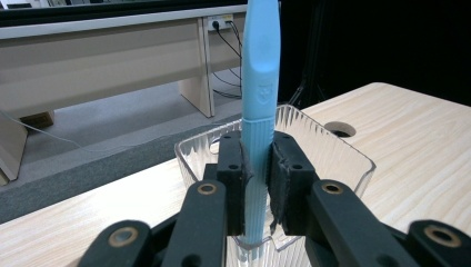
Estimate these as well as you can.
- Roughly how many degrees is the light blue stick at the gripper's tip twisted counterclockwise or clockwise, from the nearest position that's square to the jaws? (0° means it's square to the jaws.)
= 0°.
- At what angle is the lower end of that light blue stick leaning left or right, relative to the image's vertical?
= Left by 2°.
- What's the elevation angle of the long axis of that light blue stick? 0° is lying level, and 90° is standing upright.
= 80°.
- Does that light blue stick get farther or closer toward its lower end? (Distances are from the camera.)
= Farther.
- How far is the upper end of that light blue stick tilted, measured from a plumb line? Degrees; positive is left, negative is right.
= 0
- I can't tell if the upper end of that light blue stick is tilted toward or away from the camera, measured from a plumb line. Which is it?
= Away.
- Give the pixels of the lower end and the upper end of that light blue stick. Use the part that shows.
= x=254, y=243 and x=264, y=0
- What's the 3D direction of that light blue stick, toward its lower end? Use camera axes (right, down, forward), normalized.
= [0.00, 0.92, 0.38]
